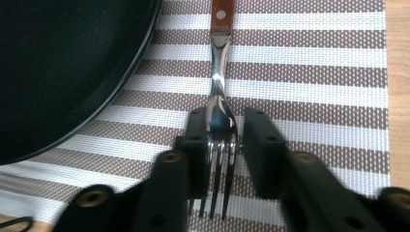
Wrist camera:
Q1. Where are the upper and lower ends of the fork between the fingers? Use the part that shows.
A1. column 216, row 0 and column 225, row 219

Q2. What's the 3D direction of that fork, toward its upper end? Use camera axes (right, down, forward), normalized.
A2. [-0.02, -0.98, 0.20]

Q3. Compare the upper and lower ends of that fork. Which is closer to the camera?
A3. lower

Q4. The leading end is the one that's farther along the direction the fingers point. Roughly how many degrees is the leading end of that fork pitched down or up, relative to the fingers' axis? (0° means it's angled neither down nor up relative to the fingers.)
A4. 60 degrees up

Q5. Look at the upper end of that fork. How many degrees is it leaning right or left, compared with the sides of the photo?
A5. 2 degrees left

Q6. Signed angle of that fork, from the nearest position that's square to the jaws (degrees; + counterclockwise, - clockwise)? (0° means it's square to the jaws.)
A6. 2

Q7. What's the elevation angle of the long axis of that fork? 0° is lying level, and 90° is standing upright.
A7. 1 degree

